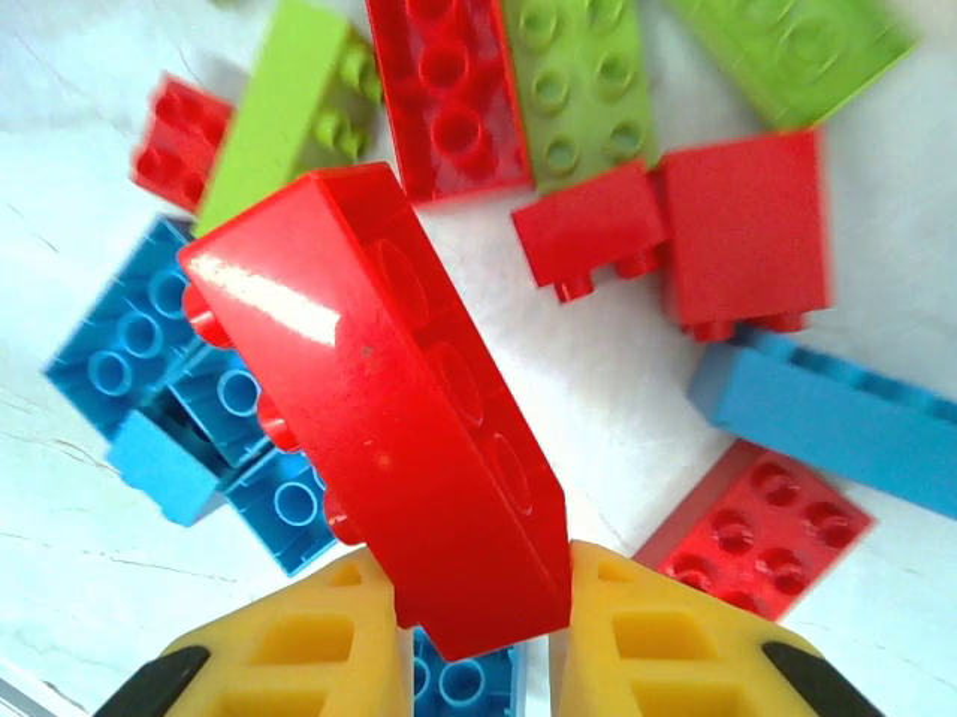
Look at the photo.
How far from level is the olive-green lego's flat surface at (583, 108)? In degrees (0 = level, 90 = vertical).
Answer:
3°
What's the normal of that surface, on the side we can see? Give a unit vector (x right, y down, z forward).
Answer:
(-0.12, 0.12, -0.98)
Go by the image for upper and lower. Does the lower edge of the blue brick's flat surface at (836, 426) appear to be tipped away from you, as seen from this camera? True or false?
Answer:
true
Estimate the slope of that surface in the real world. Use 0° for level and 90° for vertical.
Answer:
0°
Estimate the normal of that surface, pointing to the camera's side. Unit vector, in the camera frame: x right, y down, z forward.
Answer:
(-0.18, 0.14, -0.97)
